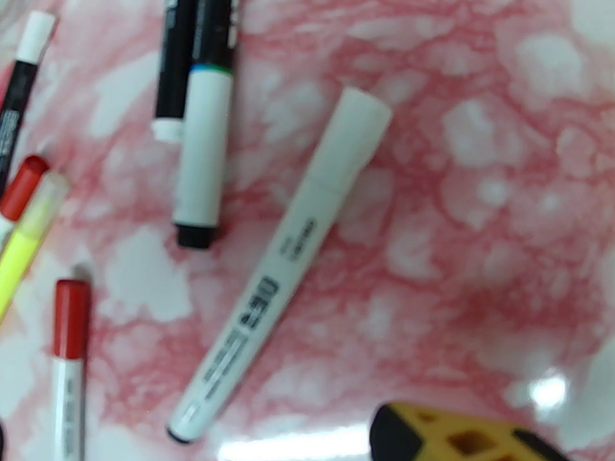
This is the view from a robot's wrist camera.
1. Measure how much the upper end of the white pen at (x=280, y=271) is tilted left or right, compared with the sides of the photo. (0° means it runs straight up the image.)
Right by 30°.
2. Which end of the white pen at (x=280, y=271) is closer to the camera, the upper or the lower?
The upper end.
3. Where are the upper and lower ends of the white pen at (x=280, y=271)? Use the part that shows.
(x=370, y=95) and (x=176, y=440)
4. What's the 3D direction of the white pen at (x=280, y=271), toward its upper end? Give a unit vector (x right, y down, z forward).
[0.48, -0.87, -0.14]
